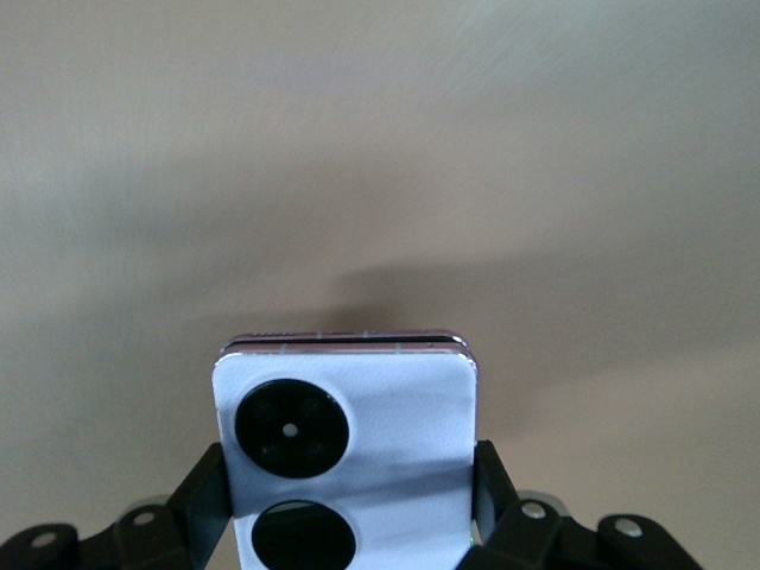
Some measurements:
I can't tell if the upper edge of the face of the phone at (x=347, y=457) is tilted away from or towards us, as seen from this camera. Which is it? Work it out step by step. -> Normal (right, down, forward): [-0.02, 0.24, -0.97]
Result: towards us
